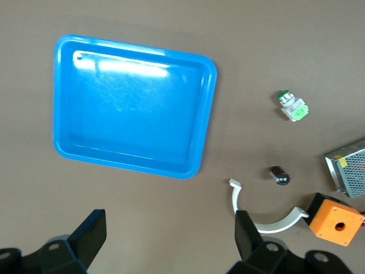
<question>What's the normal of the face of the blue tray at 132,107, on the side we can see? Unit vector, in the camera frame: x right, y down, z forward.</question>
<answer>x=-0.06, y=0.23, z=-0.97</answer>
